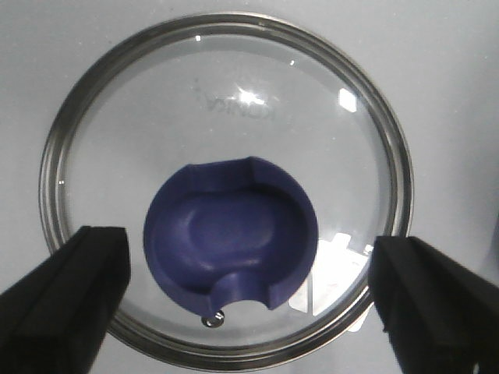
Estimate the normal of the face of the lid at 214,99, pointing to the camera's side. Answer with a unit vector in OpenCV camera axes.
[0.04, 0.19, -0.98]
